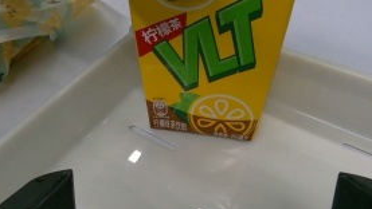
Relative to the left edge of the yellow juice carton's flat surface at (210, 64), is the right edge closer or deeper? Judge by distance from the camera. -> Closer
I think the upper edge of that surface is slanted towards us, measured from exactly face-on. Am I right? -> Yes
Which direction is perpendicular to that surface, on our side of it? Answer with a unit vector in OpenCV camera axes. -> x=-0.18, y=0.65, z=-0.74
